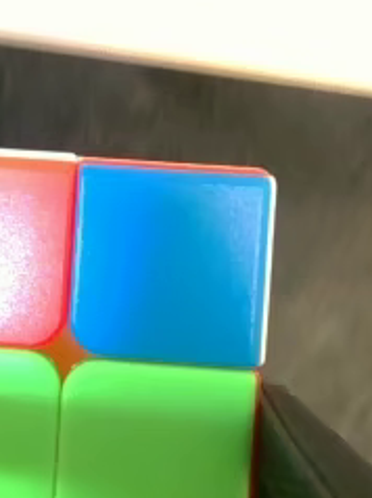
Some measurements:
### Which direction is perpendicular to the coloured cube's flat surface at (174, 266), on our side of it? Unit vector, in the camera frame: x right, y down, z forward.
x=0.13, y=-0.02, z=-0.99

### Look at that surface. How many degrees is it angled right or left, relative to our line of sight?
Right by 6 degrees

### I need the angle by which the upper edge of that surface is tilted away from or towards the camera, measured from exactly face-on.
0 degrees

